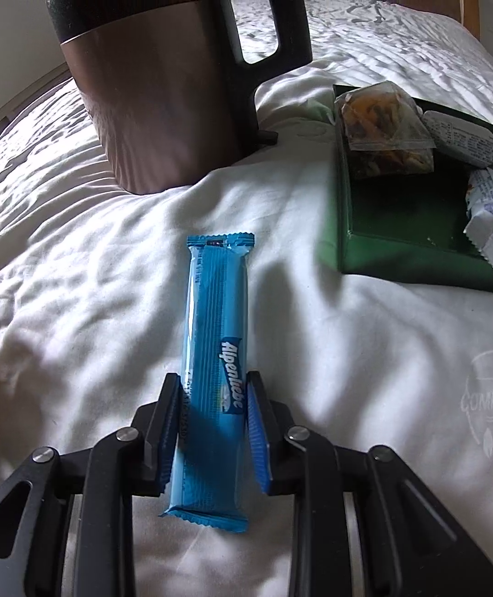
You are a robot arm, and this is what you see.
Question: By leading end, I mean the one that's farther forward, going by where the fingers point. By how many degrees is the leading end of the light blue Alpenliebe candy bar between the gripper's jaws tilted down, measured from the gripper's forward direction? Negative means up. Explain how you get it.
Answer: Ends: upper 218,232; lower 207,531
Axis, lower to upper (right, down, forward): x=-0.02, y=-0.90, z=0.44
Fingers: x=-0.12, y=-0.23, z=0.97
Result: -51

